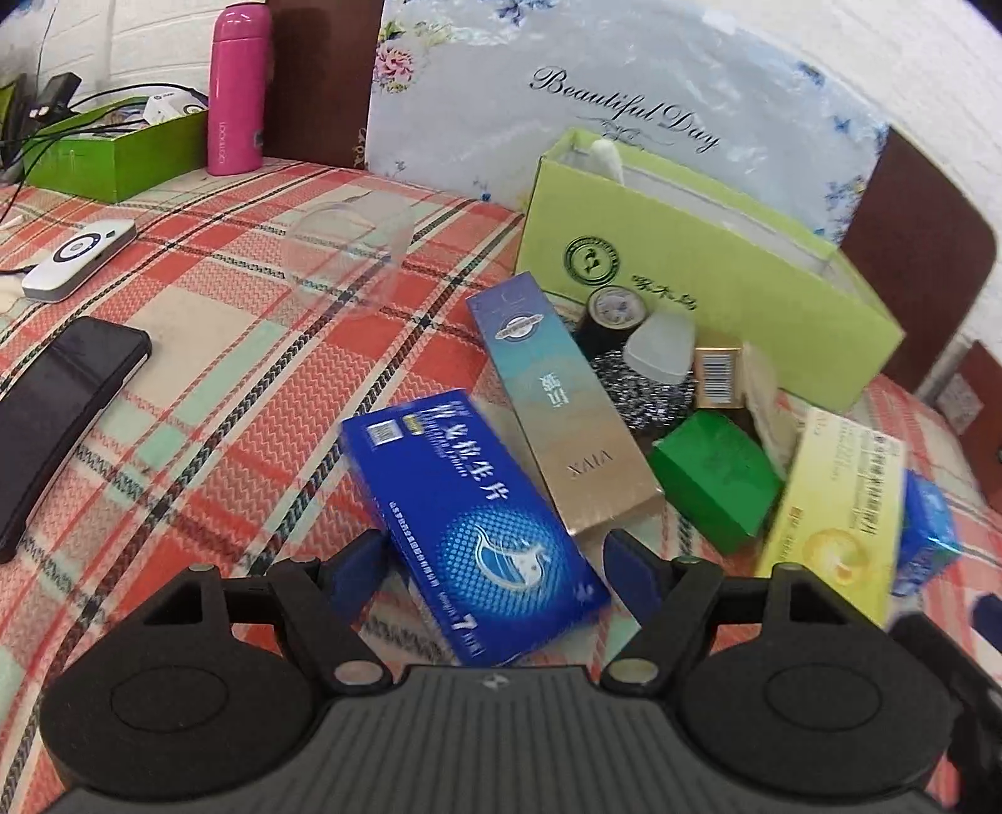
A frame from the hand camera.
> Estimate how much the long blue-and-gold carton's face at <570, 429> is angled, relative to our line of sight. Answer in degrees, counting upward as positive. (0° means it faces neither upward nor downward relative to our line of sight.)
31
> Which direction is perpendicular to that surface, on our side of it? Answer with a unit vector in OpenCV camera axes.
x=-0.28, y=-0.55, z=-0.79
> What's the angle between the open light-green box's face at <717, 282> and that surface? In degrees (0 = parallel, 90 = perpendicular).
75 degrees
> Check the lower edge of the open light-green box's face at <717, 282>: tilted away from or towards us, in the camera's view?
away
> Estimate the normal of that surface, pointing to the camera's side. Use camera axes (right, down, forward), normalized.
x=-0.26, y=0.66, z=-0.70
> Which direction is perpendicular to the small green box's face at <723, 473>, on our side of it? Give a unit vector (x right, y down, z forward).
x=0.19, y=-0.67, z=-0.71
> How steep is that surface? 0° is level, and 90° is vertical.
2 degrees
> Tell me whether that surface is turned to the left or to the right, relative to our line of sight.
right
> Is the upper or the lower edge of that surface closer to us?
lower
